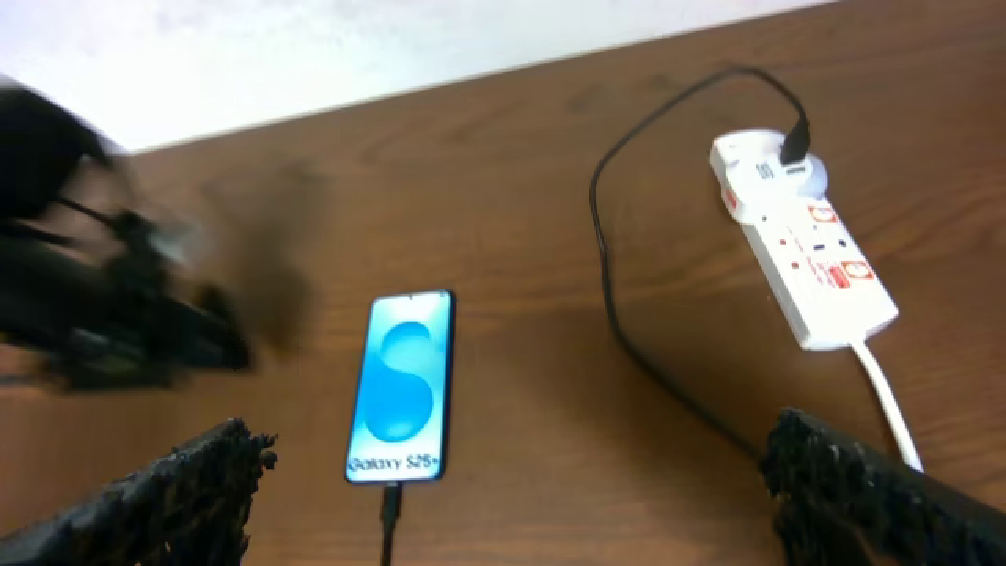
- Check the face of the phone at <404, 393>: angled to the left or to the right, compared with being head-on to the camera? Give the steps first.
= Normal (right, down, forward): x=-0.21, y=-0.55, z=-0.81
Result: Left.
